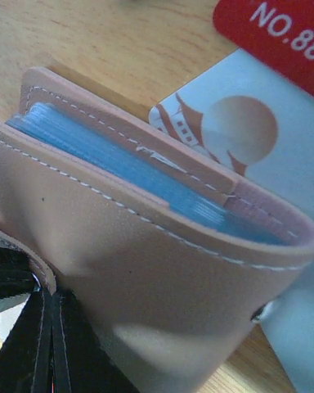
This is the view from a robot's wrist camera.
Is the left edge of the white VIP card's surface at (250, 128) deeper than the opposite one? yes
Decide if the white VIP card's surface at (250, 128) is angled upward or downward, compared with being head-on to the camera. downward
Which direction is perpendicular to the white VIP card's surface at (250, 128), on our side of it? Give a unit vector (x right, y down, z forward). x=-0.48, y=0.37, z=-0.80
